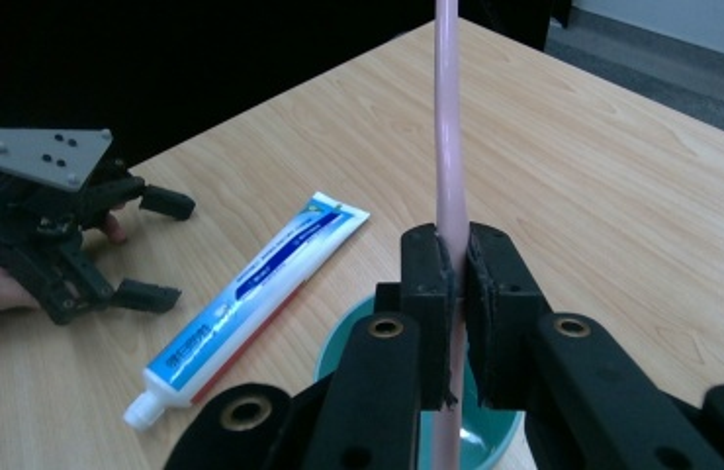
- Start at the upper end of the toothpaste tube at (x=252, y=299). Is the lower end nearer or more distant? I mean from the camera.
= nearer
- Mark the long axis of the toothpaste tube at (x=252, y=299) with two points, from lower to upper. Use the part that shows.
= (x=132, y=427) and (x=348, y=196)
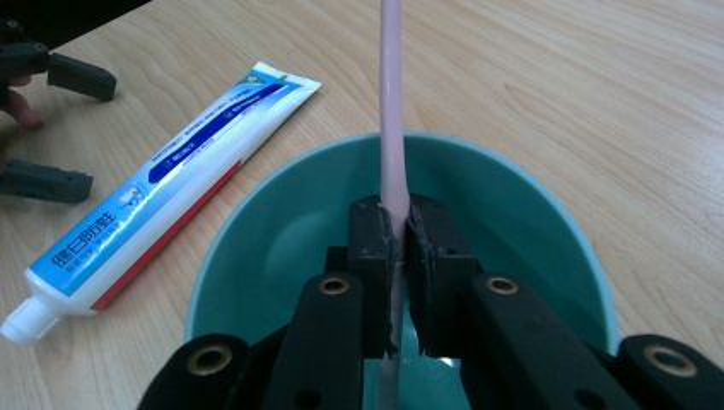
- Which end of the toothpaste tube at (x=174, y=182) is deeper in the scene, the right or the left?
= right
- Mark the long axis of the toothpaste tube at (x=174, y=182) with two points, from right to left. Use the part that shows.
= (x=298, y=61) and (x=12, y=340)
